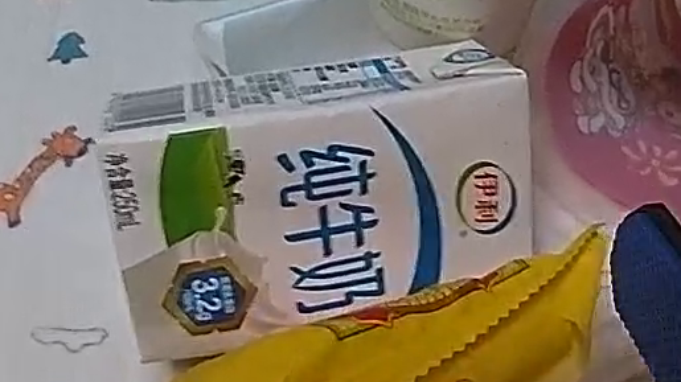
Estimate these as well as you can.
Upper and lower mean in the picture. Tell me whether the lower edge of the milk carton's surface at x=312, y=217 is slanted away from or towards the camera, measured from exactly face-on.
away
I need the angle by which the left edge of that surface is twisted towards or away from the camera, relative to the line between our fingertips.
7° towards
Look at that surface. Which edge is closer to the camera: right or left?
left
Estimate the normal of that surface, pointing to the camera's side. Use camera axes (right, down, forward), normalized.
[0.20, 0.39, -0.90]
